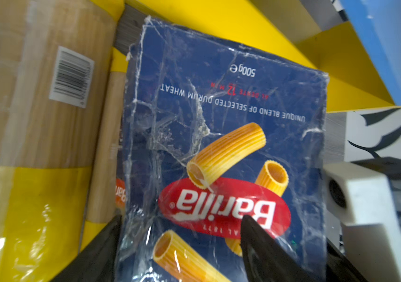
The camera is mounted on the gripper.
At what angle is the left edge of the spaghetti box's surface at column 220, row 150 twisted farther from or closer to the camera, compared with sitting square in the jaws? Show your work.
Normal (right, down, forward): [0.32, -0.04, -0.95]
Line between the fingertips: [0.99, -0.01, 0.13]
Result: closer to the camera by 11°
